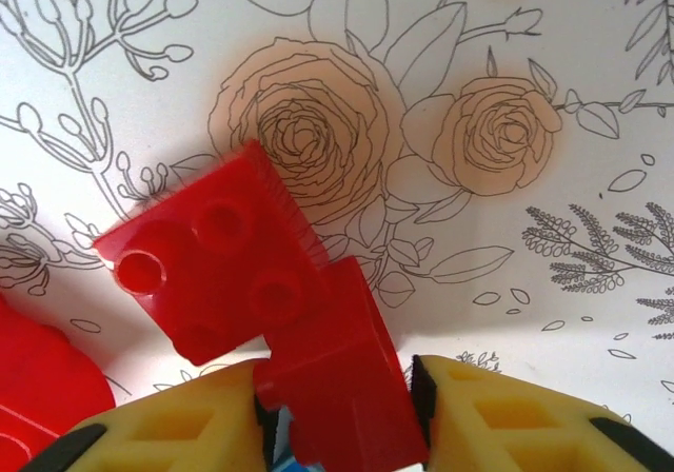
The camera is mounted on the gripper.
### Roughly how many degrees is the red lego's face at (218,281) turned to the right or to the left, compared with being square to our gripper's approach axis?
Right by 9 degrees

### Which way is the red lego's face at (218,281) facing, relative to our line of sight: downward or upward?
Down

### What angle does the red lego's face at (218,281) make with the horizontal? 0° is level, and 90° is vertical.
5 degrees

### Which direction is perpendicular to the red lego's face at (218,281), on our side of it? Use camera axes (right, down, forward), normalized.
(0.15, 0.33, -0.93)

